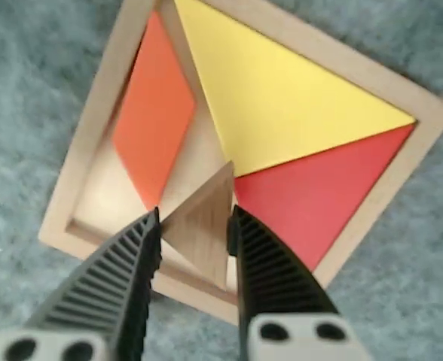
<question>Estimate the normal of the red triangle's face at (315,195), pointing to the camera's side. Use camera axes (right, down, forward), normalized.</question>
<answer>(-0.01, 0.43, -0.90)</answer>
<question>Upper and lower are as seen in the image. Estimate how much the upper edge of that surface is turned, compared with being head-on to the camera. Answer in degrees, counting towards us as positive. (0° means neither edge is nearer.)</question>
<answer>28</answer>
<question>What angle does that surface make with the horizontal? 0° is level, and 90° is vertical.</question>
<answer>2 degrees</answer>
